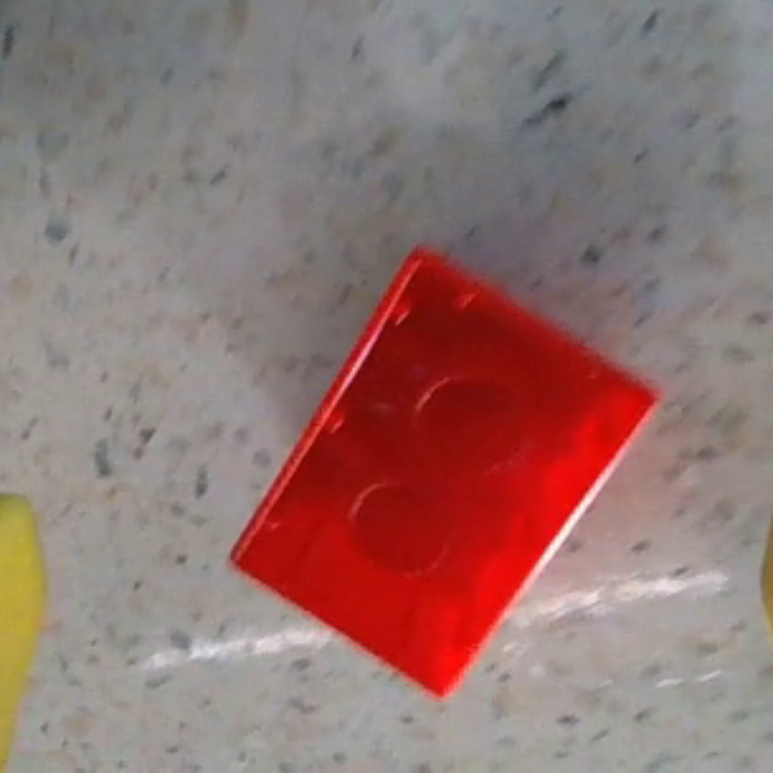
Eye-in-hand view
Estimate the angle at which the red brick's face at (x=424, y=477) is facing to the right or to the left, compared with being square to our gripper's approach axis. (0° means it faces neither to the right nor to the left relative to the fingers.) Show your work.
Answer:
Normal (right, down, forward): x=-0.15, y=0.32, z=-0.93
Fingers: x=0.00, y=-0.62, z=0.79
Result: 9° left
